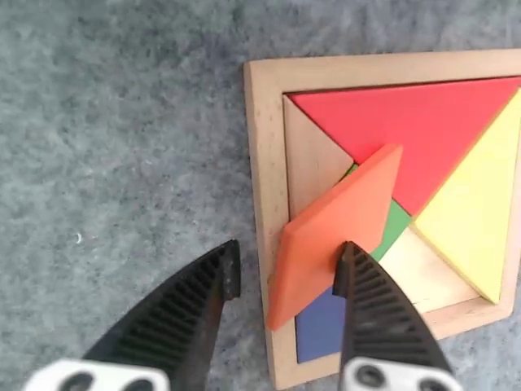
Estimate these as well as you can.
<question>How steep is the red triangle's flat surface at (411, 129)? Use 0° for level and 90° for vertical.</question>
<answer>2 deg</answer>
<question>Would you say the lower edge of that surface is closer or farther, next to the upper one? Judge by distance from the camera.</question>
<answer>farther</answer>
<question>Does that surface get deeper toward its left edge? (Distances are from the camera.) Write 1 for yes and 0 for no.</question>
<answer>0</answer>
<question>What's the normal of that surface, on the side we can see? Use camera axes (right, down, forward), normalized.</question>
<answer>x=0.34, y=0.30, z=-0.89</answer>
